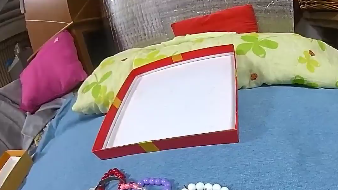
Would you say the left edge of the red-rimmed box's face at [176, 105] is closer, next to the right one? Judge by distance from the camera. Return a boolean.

false

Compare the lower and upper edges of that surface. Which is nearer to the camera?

lower

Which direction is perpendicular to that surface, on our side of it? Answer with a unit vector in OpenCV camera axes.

[-0.38, -0.73, -0.57]

